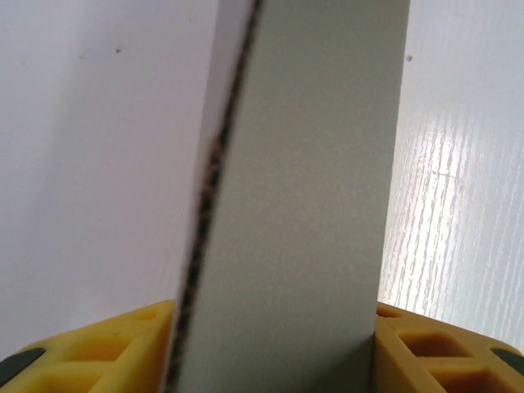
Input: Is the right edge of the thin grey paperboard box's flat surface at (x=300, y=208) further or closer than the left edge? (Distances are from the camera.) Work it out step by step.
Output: Normal (right, down, forward): x=0.17, y=-0.02, z=-0.99
Result: further
